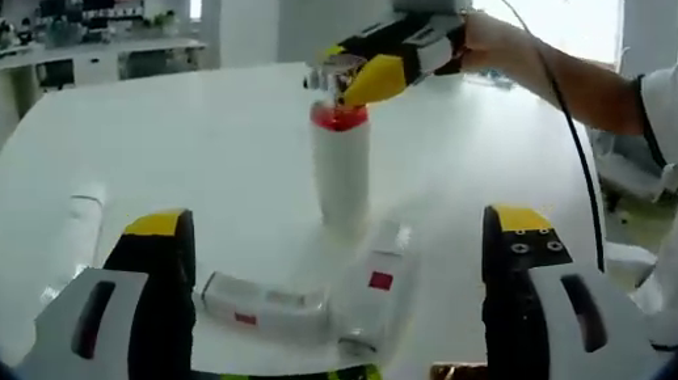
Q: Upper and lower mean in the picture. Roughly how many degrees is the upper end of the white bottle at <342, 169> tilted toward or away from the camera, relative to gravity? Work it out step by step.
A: Ends: upper <335, 100>; lower <348, 238>
Axis, lower to upper (right, down, forward): x=-0.08, y=-0.81, z=-0.58
Up: x=0.07, y=-0.83, z=-0.55
Result: 2 deg toward
